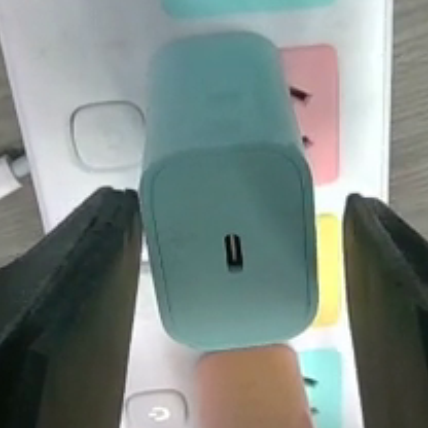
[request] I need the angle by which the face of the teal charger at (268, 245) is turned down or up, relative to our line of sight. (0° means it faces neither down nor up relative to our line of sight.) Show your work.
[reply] Normal (right, down, forward): x=0.04, y=0.55, z=-0.83
Result: 36 deg down
